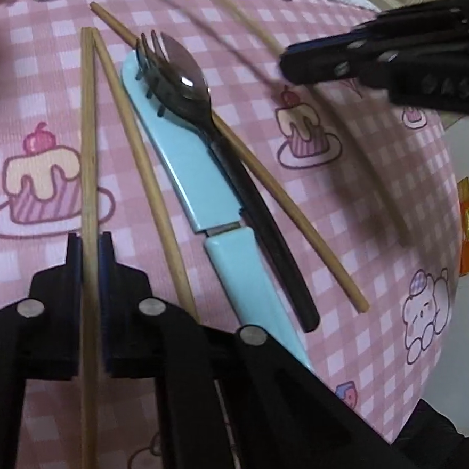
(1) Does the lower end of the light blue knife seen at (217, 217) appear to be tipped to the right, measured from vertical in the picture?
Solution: Yes
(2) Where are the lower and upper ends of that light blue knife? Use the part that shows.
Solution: (298, 379) and (117, 61)
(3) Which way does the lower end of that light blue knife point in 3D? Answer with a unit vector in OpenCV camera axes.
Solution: (0.51, 0.86, 0.05)
